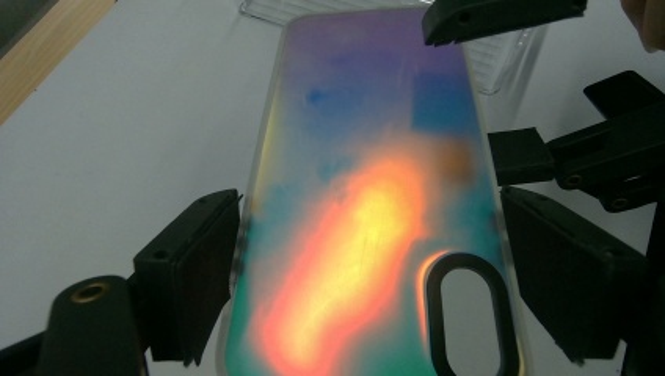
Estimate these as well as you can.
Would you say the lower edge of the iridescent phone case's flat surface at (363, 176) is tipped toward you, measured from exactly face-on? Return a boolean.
True
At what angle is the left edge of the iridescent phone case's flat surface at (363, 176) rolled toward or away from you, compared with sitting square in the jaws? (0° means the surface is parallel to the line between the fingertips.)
Away from me by 5 degrees
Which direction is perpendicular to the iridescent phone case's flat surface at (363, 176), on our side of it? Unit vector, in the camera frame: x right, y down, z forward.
(-0.08, -0.47, -0.88)
